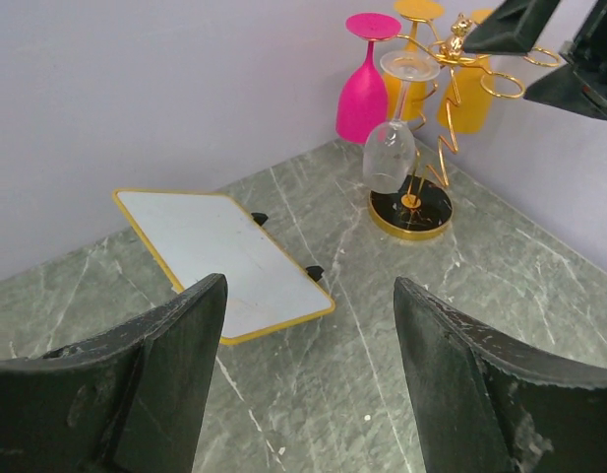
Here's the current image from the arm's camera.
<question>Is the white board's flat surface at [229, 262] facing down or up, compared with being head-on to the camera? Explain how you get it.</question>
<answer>Normal (right, down, forward): x=0.44, y=-0.80, z=-0.40
Result: up</answer>
